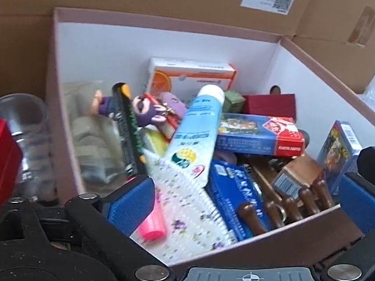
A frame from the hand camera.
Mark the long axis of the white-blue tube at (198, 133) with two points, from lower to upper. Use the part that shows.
(185, 183) and (213, 84)

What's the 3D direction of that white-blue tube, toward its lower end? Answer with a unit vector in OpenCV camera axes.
(-0.21, 0.67, -0.71)

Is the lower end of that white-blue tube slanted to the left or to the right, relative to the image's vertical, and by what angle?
16 deg left

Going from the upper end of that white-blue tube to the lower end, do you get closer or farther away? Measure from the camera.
closer

